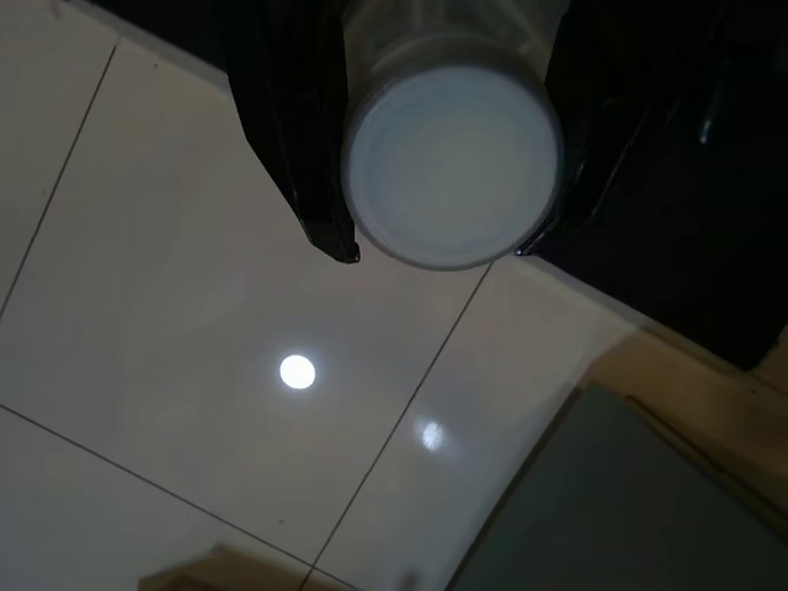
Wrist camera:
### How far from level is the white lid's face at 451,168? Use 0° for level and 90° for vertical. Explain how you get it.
Normal (right, down, forward): [0.01, 0.62, -0.78]
Up: [-0.01, 0.18, -0.98]
Result: 28 degrees

